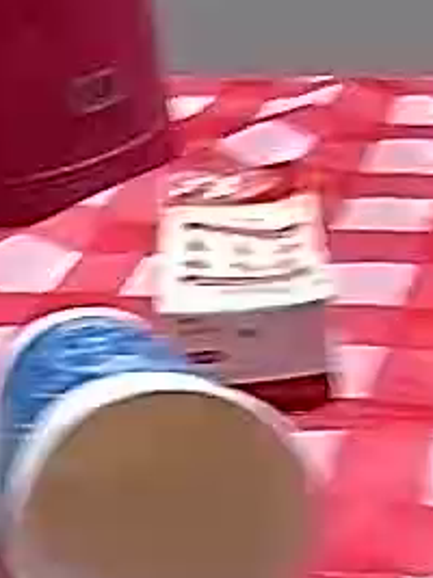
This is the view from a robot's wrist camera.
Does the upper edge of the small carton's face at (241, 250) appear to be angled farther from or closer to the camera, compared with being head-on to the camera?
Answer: Farther
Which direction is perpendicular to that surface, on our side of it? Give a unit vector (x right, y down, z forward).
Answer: x=-0.08, y=-0.89, z=-0.45
